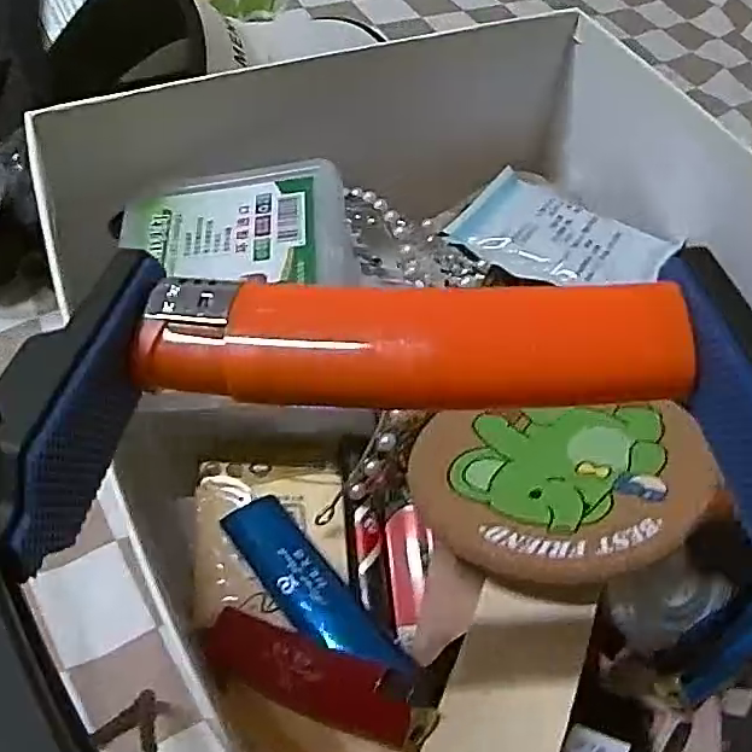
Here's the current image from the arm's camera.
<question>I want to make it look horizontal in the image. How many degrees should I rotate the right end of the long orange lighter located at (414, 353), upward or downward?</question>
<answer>0°</answer>
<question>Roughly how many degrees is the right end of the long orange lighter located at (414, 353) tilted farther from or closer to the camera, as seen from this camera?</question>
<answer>0°</answer>
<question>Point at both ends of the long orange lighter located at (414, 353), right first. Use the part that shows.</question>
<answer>(697, 340) and (132, 337)</answer>
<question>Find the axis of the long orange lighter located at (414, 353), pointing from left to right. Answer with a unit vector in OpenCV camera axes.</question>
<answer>x=1.00, y=0.02, z=-0.06</answer>
